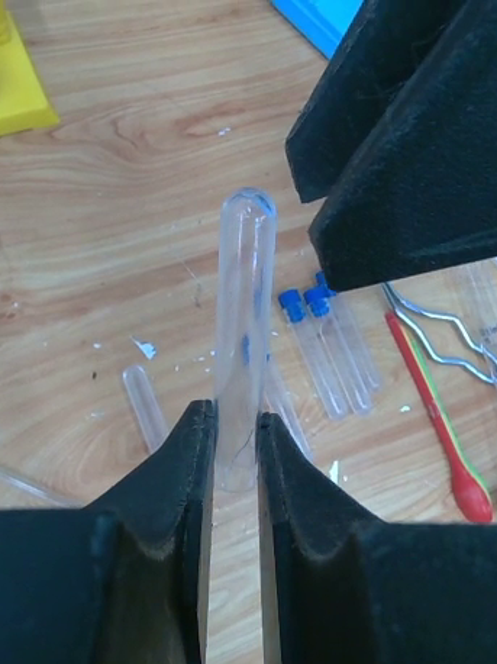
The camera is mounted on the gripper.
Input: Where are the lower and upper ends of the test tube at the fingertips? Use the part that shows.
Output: (236, 491) and (252, 189)
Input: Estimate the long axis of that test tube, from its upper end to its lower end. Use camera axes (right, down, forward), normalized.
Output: [-0.05, 0.93, 0.36]
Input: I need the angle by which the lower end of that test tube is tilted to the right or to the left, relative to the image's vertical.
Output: to the left by 3°
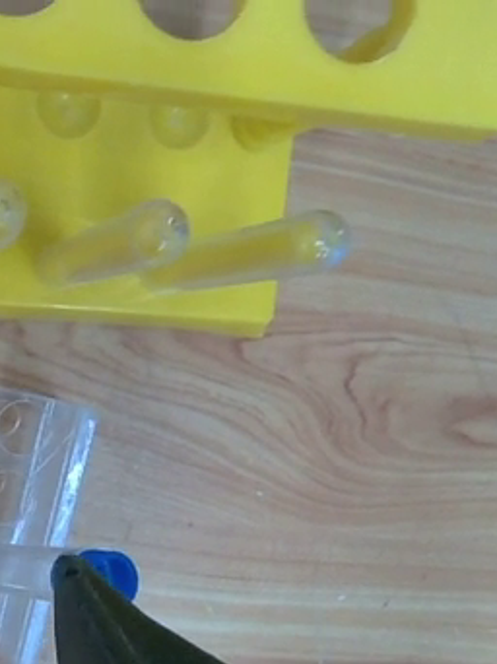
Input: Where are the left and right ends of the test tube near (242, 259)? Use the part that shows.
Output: (144, 280) and (349, 236)
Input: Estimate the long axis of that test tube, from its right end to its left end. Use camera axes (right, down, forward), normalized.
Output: [-0.56, 0.02, 0.83]
